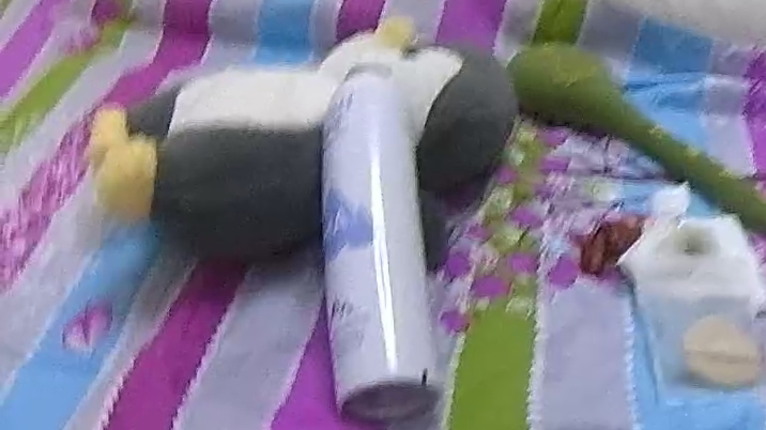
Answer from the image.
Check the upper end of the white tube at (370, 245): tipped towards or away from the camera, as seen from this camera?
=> away
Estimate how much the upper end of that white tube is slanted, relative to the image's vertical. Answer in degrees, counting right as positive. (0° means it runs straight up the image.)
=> -4
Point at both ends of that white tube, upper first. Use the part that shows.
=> (366, 67) and (390, 423)
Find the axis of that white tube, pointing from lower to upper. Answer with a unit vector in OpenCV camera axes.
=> [-0.07, -0.82, 0.56]
